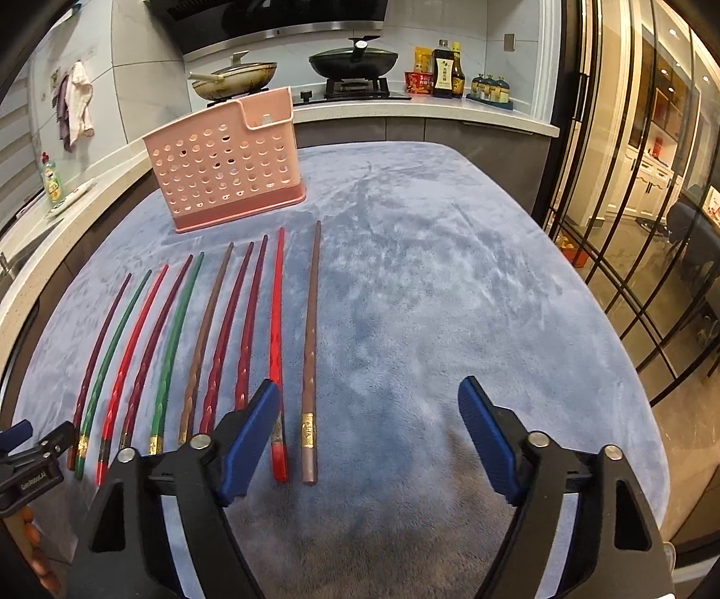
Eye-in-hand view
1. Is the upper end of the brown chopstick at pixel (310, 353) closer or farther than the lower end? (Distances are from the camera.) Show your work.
Ends: upper (319, 220); lower (309, 484)
Axis, lower to upper (right, down, forward): [-0.07, -0.70, 0.71]
Result: farther
